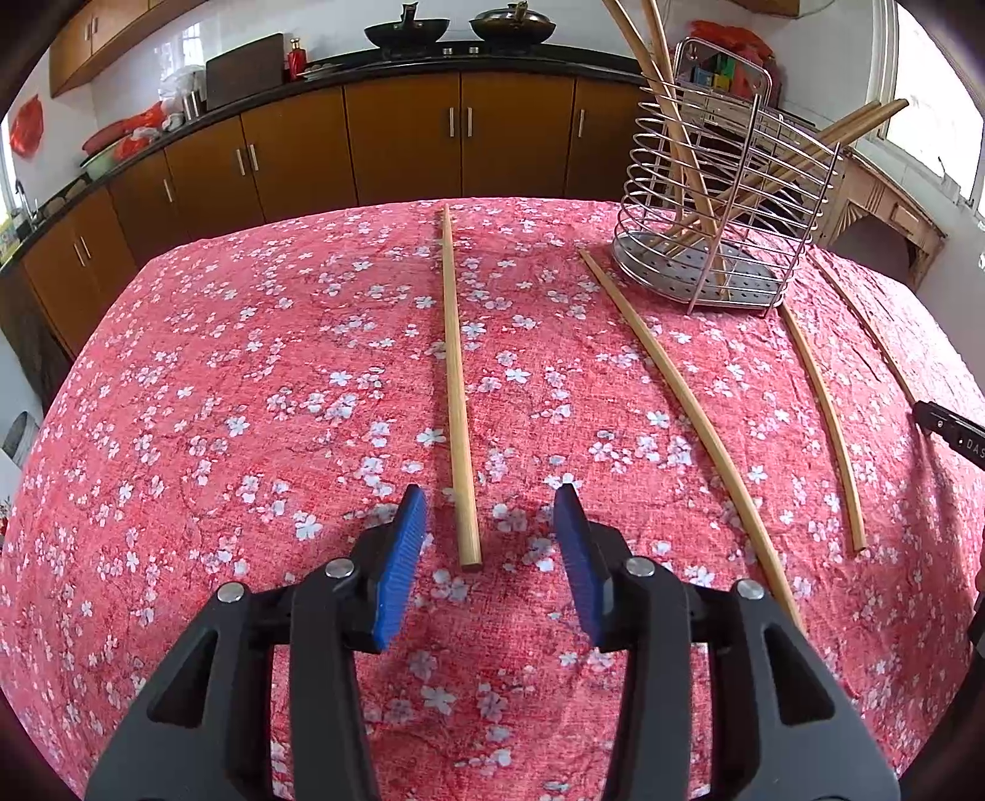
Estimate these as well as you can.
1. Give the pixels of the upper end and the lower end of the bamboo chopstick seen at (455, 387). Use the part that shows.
(446, 204) and (471, 570)
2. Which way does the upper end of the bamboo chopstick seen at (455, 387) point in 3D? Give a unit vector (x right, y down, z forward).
[-0.11, -0.78, 0.61]
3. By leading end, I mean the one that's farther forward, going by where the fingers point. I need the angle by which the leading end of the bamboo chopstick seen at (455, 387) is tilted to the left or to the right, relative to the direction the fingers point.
8° left.
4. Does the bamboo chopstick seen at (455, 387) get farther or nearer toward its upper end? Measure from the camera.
Farther.
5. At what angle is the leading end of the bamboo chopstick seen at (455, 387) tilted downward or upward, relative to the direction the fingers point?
36° up.
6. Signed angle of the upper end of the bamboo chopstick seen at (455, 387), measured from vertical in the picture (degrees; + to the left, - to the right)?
4
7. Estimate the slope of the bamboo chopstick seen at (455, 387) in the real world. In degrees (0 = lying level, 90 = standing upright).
0°.
